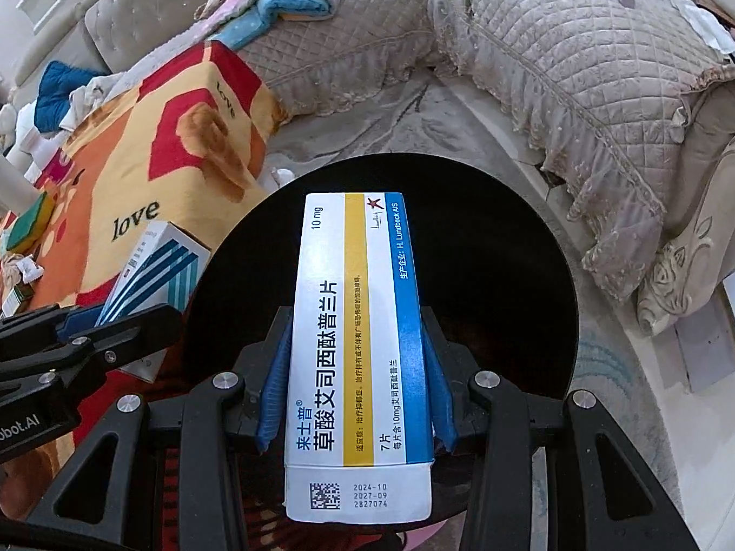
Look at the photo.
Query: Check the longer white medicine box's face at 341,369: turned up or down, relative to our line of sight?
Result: Up.
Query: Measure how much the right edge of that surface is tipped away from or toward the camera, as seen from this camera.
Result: 8 deg toward the camera.
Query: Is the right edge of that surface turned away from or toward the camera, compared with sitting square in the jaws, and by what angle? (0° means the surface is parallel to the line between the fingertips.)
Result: 6 deg toward the camera.
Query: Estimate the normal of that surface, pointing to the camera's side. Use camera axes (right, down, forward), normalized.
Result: (-0.06, -0.55, -0.84)
